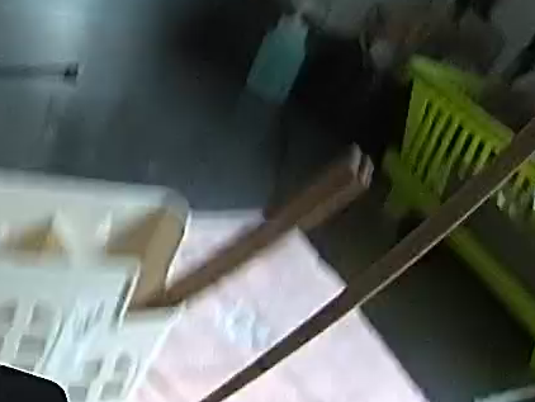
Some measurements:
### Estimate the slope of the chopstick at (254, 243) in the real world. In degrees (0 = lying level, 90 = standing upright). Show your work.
Ends: right (370, 164); left (133, 317)
Axis, left to right (right, down, forward): [0.73, -0.49, -0.47]
Up: [0.42, -0.82, -0.38]
Result: 63°

